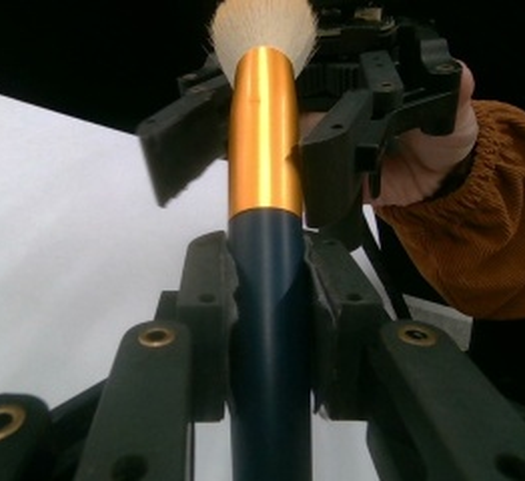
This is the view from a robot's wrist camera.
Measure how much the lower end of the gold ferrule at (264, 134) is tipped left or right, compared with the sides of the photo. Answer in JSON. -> {"direction": "left", "degrees": 1}
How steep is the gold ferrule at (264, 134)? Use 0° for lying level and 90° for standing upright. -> 37°.
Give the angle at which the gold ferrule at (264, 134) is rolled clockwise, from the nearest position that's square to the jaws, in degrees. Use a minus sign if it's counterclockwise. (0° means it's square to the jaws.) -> 4
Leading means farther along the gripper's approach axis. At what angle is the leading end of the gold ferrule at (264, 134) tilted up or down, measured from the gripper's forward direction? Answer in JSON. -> {"direction": "up", "degrees": 50}
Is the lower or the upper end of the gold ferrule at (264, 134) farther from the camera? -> The upper end.
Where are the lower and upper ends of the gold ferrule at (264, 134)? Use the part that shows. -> (263, 215) and (265, 46)
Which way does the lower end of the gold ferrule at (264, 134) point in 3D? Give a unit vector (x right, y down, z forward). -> (-0.01, 0.92, -0.39)
